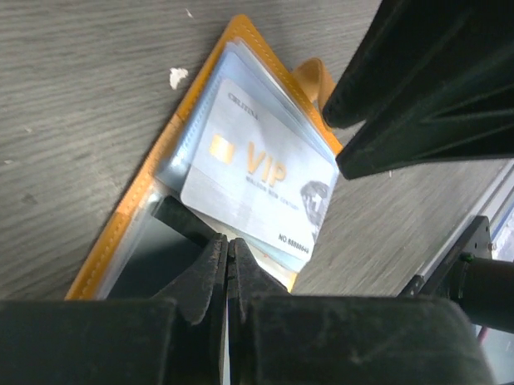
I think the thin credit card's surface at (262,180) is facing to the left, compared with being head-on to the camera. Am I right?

no

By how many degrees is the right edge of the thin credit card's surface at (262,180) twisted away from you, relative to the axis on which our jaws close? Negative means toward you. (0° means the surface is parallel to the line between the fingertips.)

40

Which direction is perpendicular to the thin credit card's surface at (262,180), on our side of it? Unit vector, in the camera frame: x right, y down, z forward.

[0.70, 0.01, -0.72]

